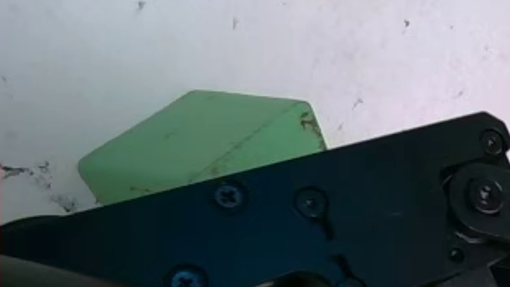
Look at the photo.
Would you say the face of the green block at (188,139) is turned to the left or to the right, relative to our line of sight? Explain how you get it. Normal (right, down, forward): [-0.38, -0.83, -0.40]
Result: Left.
